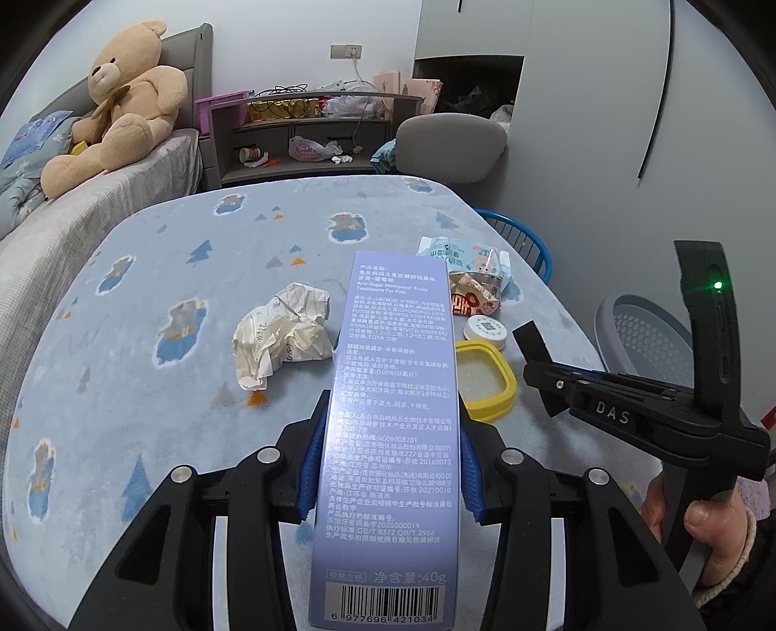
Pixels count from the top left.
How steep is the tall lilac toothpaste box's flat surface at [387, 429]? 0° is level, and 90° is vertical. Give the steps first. Normal (right, down, forward): (0.09, -0.60, -0.80)
Up: (0.10, -0.72, -0.69)
Result: 9 deg
